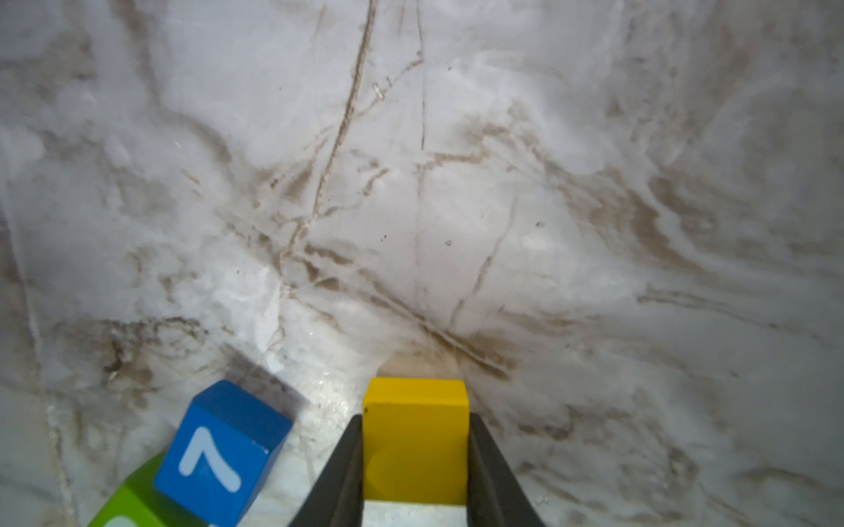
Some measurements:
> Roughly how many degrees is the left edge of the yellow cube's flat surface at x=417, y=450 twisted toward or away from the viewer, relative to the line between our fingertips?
Away by 3°.
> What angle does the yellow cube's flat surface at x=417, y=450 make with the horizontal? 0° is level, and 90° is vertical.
4°.
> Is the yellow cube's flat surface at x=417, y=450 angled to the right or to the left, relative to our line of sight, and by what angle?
Left by 3°.
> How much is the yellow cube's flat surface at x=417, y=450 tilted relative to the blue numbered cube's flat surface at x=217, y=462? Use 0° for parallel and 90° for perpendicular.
4°.
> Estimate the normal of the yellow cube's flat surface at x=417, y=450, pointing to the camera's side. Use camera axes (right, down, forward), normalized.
[-0.02, 0.00, -1.00]
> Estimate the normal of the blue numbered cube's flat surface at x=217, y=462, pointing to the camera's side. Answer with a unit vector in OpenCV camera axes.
[-0.06, 0.07, -1.00]
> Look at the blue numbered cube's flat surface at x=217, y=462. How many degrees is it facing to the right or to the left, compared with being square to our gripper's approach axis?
Left by 5°.
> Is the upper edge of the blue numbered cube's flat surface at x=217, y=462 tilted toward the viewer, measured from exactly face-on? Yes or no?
Yes.
